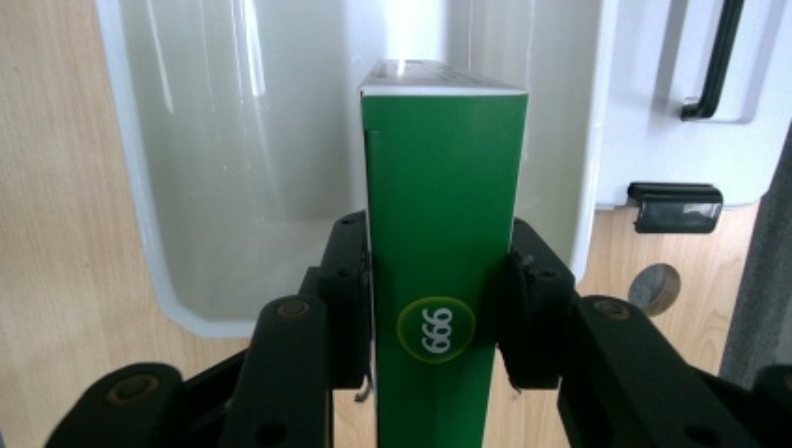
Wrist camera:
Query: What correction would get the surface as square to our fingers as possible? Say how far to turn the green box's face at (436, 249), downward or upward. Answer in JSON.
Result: {"turn": "up", "degrees": 1}
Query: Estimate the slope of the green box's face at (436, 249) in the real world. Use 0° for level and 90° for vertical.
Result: 6°
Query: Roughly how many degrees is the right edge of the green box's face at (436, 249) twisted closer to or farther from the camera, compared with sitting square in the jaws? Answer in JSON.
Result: {"direction": "farther", "degrees": 3}
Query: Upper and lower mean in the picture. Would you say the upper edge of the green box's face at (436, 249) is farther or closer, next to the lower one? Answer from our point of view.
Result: closer
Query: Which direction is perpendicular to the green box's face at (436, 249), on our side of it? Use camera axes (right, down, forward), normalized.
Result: x=0.07, y=0.33, z=-0.94
